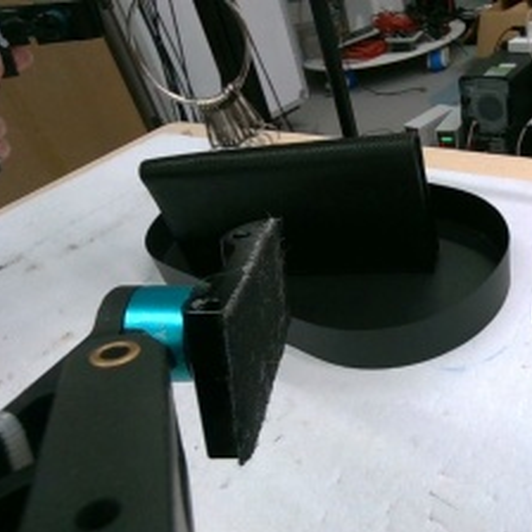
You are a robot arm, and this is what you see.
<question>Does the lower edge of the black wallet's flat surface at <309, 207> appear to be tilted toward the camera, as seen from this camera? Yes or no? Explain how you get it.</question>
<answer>Normal (right, down, forward): x=-0.35, y=0.63, z=-0.69
Result: No</answer>
